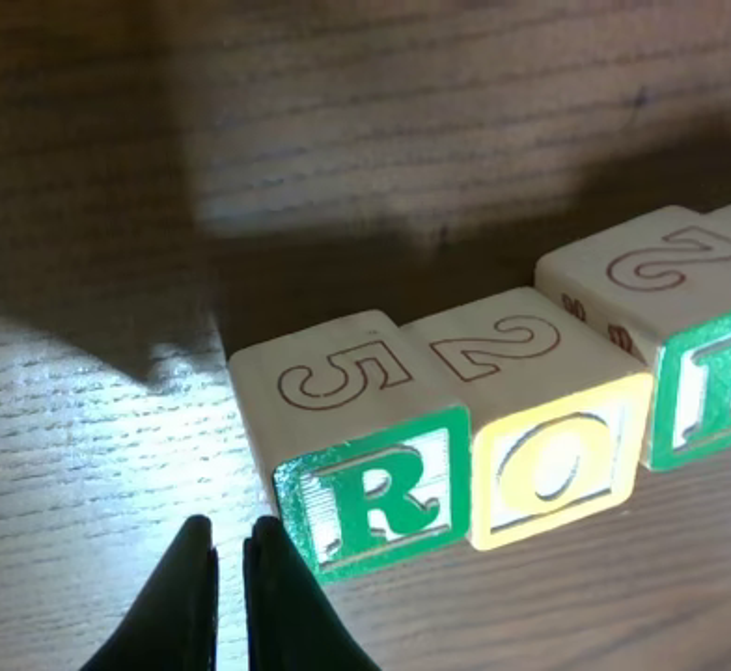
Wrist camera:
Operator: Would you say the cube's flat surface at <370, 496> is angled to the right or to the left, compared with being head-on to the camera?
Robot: right
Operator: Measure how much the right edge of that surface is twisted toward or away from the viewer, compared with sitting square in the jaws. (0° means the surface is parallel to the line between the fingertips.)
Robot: away by 8°
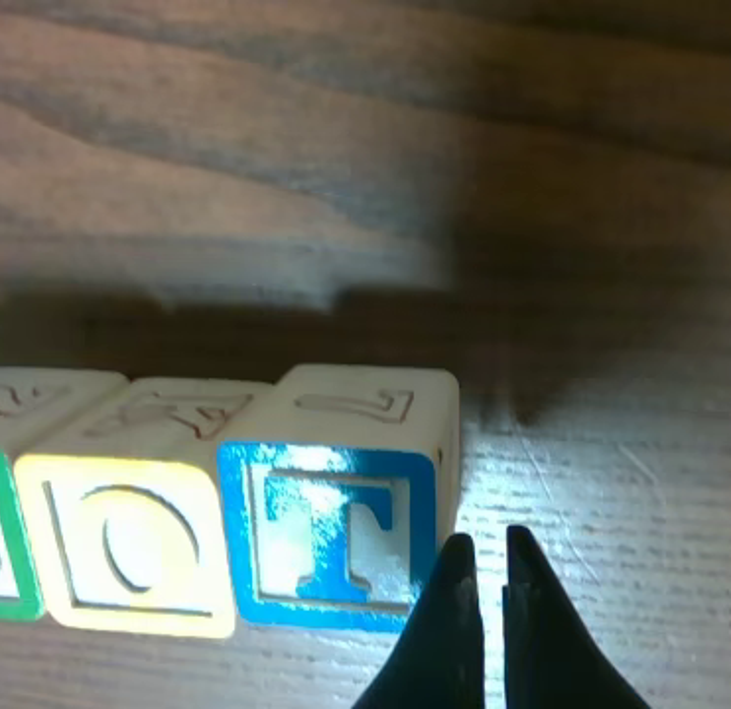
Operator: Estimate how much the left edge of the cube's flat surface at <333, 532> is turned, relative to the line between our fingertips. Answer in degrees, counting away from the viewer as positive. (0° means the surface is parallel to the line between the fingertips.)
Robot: 3
